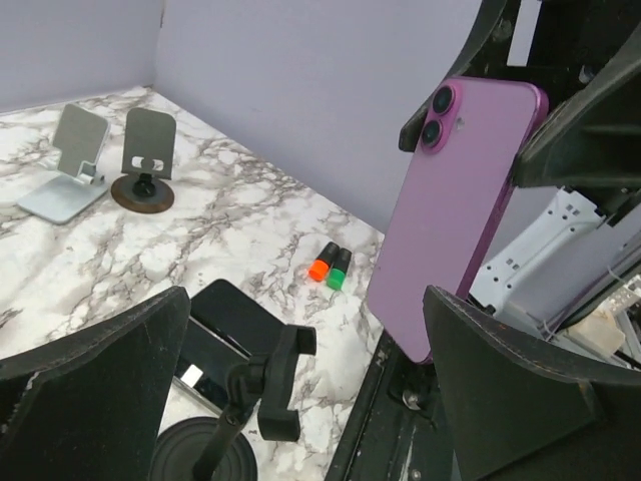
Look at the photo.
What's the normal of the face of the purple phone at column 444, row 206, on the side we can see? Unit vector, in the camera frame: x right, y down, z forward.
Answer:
[-0.89, -0.10, -0.45]
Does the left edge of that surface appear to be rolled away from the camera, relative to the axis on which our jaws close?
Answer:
Yes
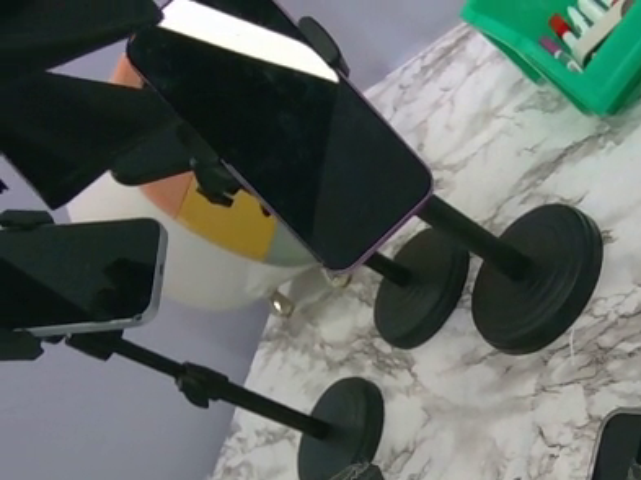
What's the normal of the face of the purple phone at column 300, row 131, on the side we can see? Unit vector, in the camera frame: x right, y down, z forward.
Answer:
[-0.20, -0.17, -0.97]
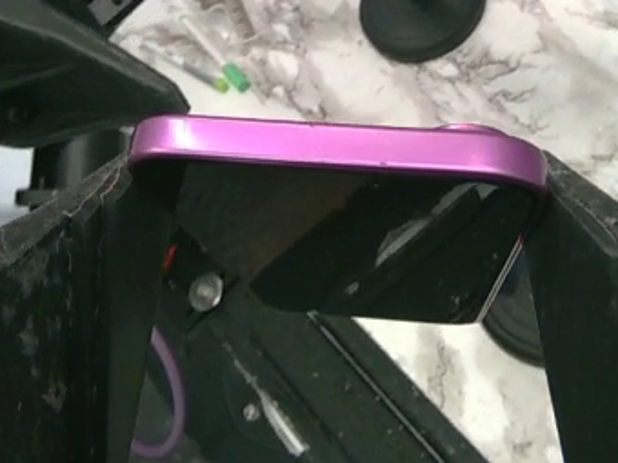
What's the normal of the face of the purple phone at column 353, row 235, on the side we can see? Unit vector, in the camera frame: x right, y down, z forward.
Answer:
[-0.10, 0.92, -0.38]
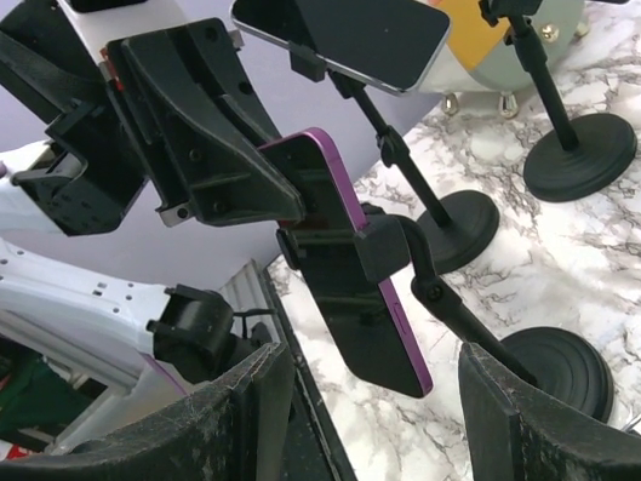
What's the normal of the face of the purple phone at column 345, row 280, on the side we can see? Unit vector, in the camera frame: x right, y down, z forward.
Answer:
[-0.67, 0.44, -0.59]
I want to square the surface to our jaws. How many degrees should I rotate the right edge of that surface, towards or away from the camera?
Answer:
Turn it away from the camera by 36 degrees
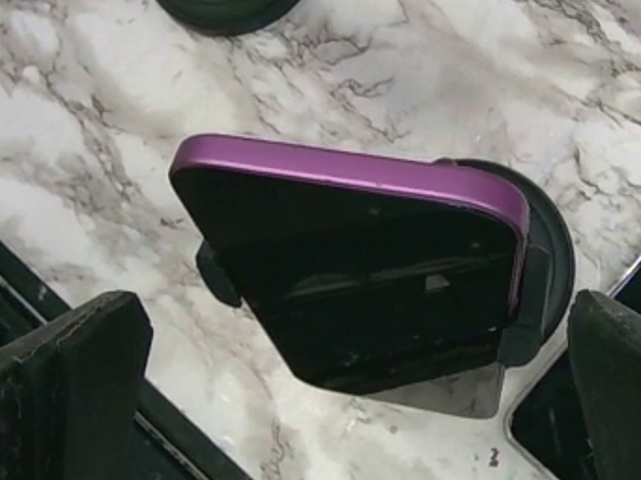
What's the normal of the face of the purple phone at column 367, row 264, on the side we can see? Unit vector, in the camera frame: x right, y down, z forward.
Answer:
[-0.25, 0.86, -0.44]
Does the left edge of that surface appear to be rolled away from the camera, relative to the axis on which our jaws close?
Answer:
Yes
